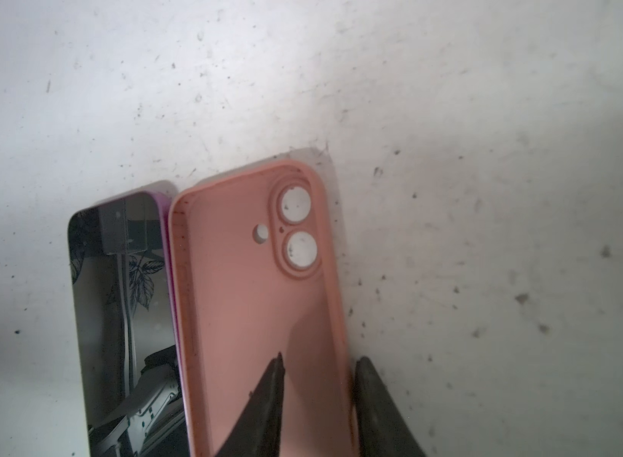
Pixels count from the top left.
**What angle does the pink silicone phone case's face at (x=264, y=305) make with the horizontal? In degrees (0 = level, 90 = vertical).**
1°

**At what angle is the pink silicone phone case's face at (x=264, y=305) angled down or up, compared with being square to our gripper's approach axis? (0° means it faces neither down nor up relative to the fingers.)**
Up by 28°

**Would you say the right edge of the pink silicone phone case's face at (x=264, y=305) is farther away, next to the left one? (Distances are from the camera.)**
No

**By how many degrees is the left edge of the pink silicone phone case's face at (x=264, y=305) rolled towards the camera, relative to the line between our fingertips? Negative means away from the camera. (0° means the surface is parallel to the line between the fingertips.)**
-18

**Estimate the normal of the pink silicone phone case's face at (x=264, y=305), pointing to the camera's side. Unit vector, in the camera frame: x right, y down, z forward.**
(-0.34, -0.01, -0.94)

